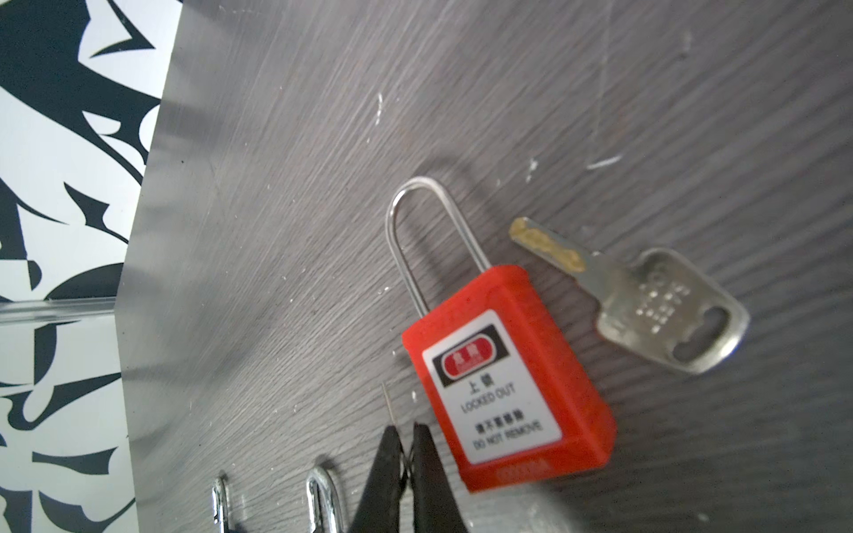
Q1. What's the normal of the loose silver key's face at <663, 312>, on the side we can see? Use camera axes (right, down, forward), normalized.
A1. [-0.59, 0.00, -0.81]

